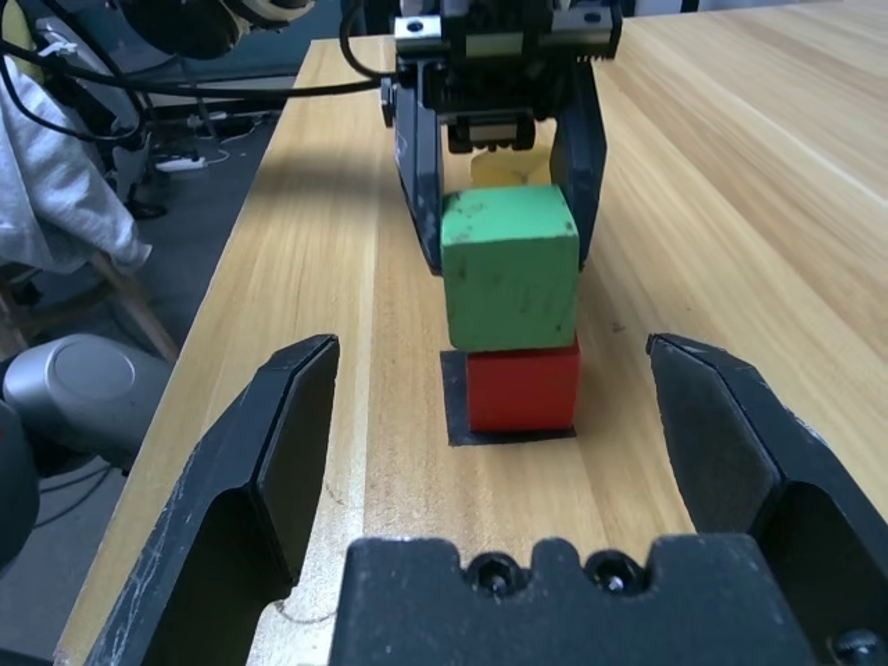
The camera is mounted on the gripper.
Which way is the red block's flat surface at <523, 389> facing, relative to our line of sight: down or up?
Down.
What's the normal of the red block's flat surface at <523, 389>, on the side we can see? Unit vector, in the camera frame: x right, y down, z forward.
[0.02, 0.62, -0.78]
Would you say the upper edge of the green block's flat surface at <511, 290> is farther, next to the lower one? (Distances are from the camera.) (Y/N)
N
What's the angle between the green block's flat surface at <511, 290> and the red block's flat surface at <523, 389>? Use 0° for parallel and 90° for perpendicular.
1 degree.
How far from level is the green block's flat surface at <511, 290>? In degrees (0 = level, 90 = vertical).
85 degrees.
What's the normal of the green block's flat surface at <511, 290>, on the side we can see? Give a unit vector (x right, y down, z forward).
[0.02, 0.60, -0.80]
